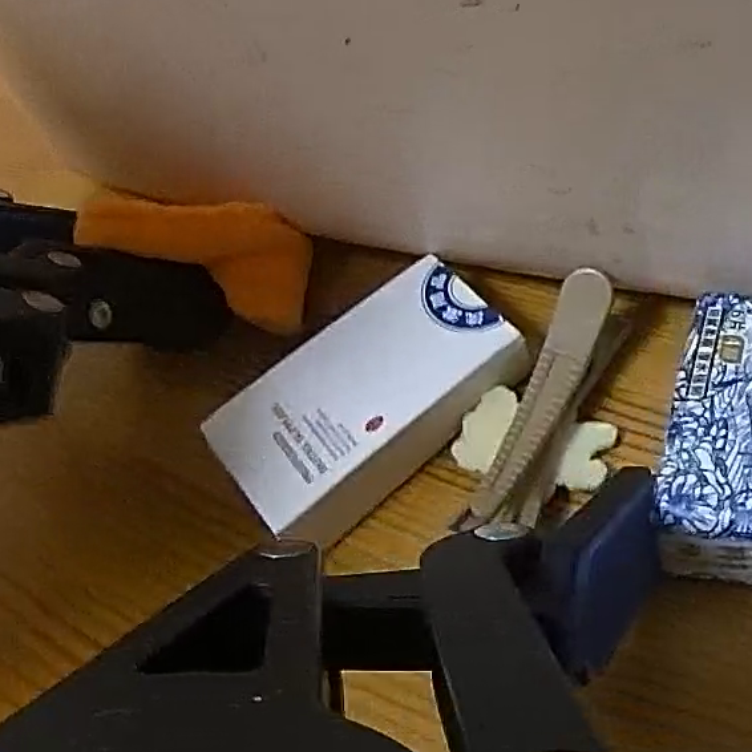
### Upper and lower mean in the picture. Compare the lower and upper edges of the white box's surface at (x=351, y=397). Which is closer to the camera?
The lower edge

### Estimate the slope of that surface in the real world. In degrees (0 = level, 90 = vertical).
2°

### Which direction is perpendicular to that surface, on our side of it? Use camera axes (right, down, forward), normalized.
x=-0.31, y=-0.56, z=-0.77

